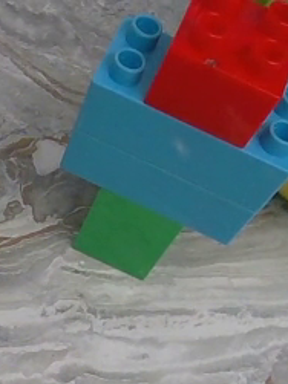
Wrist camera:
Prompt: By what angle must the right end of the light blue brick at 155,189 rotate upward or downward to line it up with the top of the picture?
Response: Turn it upward by 26 deg

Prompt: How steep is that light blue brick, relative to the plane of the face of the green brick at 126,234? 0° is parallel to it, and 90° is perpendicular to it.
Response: 3 deg

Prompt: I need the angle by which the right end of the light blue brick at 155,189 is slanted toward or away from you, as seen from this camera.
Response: Away from me by 4 deg

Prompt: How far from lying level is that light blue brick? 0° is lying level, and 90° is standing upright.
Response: 0 deg

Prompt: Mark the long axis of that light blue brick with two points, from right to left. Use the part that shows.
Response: 244,233 and 68,146

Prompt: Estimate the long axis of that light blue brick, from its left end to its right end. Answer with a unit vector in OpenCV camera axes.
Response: [0.89, 0.45, 0.05]

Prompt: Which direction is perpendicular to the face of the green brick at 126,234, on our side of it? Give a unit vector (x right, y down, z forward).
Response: [-0.24, 0.67, -0.70]

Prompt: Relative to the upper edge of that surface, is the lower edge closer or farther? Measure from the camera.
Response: Farther

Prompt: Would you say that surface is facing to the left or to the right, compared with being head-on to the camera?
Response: To the left

